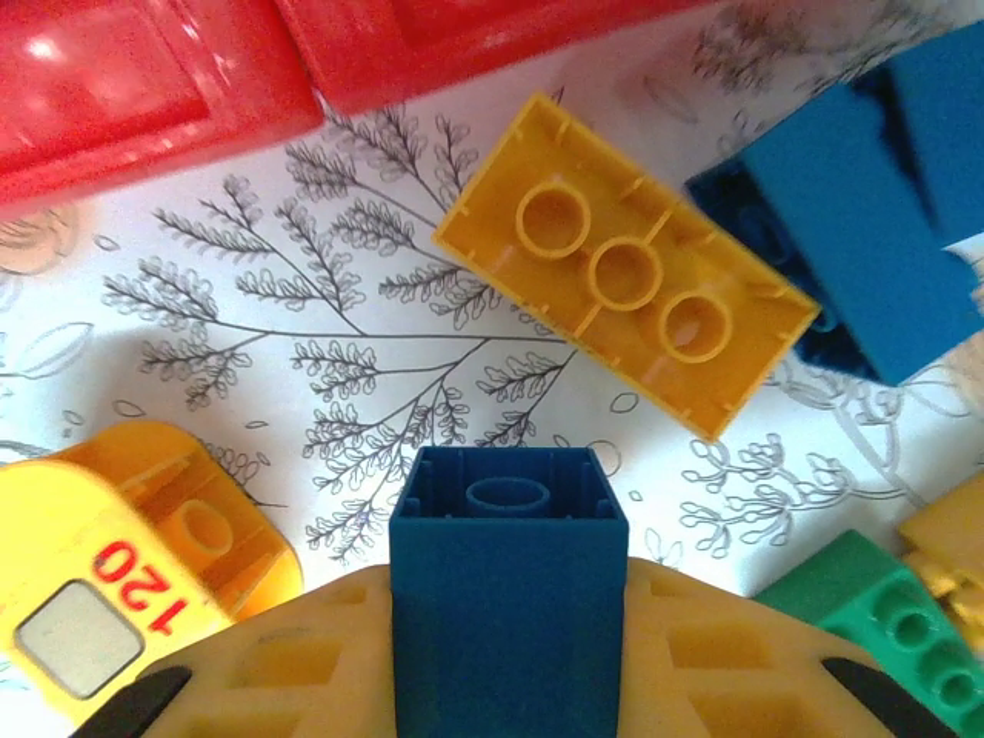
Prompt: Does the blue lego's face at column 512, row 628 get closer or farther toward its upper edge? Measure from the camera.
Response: closer

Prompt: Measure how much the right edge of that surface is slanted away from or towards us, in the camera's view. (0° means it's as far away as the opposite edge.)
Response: 0°

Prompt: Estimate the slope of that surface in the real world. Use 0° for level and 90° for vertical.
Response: 2°

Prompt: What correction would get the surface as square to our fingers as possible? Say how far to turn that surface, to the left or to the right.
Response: turn it right by 1°

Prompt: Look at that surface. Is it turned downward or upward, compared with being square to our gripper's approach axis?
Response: up

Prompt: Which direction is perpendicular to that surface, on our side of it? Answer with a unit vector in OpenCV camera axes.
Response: [-0.03, 0.10, -0.99]

